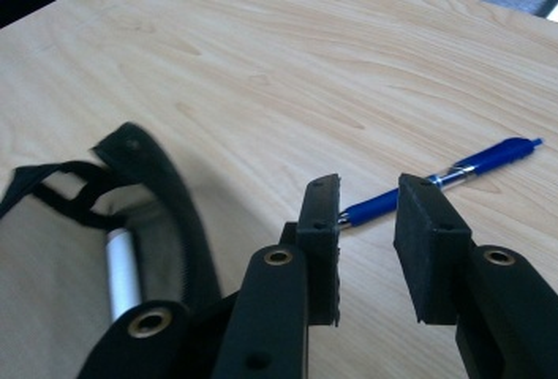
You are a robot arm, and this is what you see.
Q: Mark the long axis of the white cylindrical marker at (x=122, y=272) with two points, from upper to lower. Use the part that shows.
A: (x=116, y=229) and (x=128, y=316)
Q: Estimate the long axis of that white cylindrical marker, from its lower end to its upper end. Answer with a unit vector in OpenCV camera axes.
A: x=-0.35, y=-0.73, z=0.59
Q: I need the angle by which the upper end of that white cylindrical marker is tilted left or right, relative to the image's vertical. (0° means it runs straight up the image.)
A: 8° left
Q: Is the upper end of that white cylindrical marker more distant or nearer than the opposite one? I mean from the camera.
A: more distant
